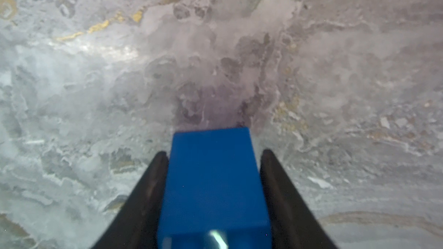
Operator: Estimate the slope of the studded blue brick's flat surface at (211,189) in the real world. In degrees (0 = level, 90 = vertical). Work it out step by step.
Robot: Normal (right, down, forward): [-0.02, -0.80, -0.60]
Up: [0.06, 0.61, -0.79]
Result: 89°
